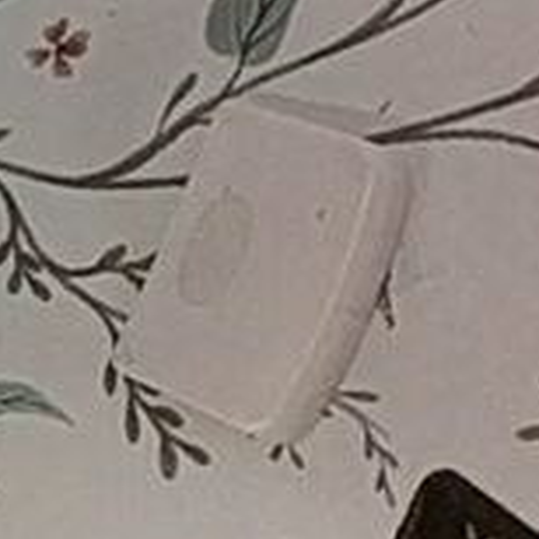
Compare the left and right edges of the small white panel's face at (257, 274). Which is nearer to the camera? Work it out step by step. Normal (right, down, forward): x=-0.32, y=-0.13, z=-0.94
Result: The right edge.
